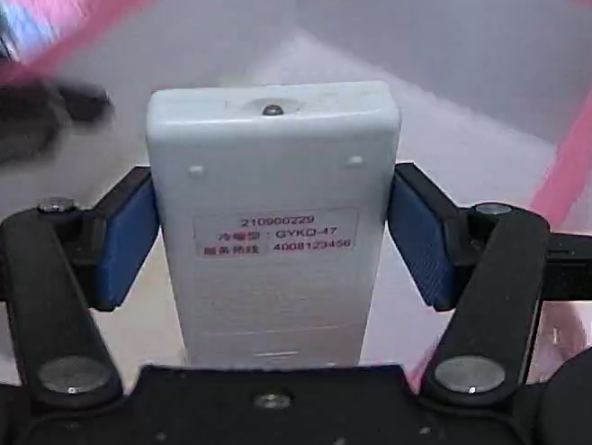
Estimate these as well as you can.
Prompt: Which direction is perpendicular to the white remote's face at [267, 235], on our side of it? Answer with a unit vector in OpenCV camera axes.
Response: (0.08, 0.63, -0.77)

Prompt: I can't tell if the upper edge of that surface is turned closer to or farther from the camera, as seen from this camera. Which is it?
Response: Closer

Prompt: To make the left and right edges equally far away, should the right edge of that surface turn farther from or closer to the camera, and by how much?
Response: Turn it closer to the camera by 3 degrees

